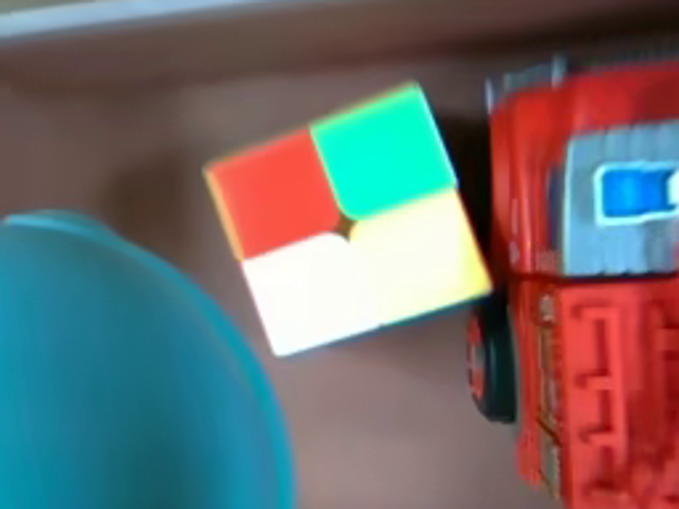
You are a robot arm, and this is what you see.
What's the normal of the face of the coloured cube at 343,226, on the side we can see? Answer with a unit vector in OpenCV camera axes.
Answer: x=-0.04, y=0.04, z=-1.00
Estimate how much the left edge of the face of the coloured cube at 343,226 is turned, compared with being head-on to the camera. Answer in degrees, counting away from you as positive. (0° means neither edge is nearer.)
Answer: 2
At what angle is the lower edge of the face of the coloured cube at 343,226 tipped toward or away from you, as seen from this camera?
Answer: 1 degree away
